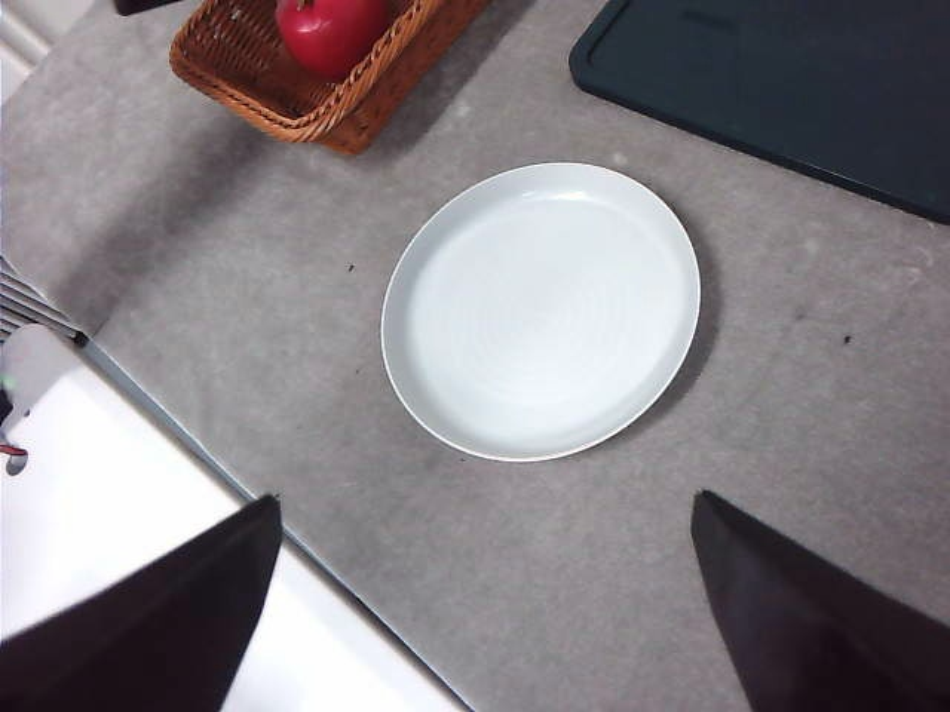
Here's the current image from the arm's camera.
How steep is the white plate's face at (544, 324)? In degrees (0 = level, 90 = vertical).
0°
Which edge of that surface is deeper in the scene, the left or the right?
Left
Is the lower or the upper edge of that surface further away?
Upper
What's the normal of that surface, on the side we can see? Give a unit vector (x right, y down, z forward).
(-0.33, -0.35, -0.88)
